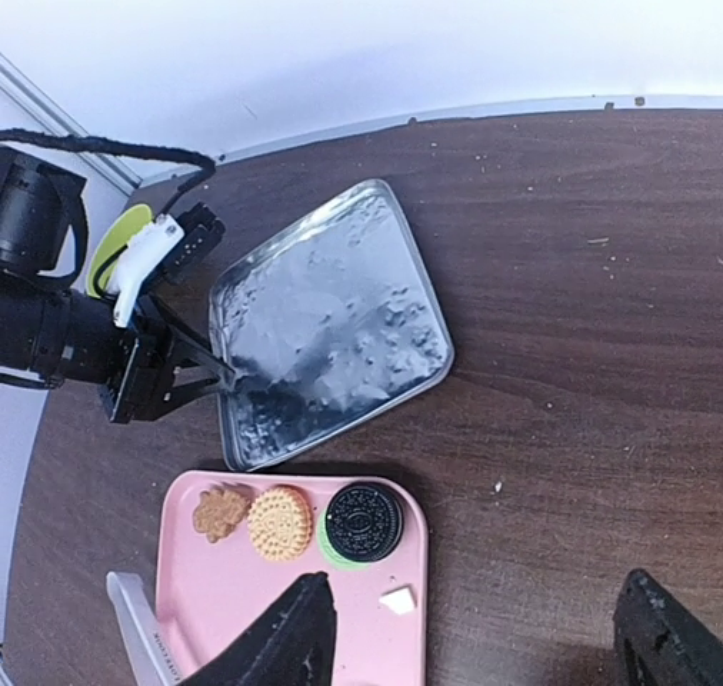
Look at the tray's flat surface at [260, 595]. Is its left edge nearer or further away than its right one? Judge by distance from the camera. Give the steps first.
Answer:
Normal (right, down, forward): [-0.48, -0.38, -0.79]
Result: Further away
